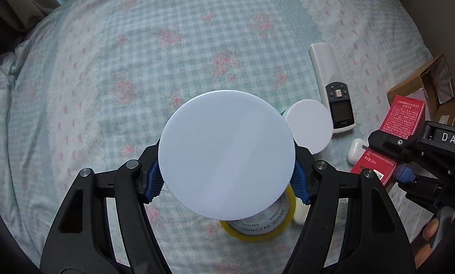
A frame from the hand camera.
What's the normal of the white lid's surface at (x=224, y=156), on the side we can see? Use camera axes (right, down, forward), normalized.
x=0.04, y=-0.03, z=-1.00
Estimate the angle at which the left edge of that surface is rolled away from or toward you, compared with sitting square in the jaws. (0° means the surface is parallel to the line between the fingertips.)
1° toward
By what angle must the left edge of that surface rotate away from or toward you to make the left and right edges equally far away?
Turn it 1° away from me
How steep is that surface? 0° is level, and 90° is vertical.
2°
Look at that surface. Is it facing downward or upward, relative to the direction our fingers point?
Up
